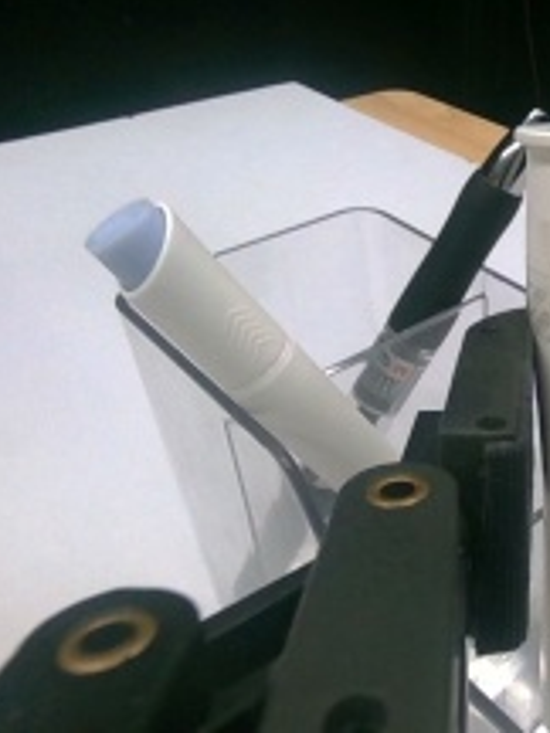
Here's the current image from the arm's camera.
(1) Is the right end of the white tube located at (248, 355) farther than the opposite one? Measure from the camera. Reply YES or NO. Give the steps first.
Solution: Ends: right (374, 480); left (110, 216)
Axis, left to right (right, down, forward): x=0.60, y=0.65, z=0.47
Result: YES
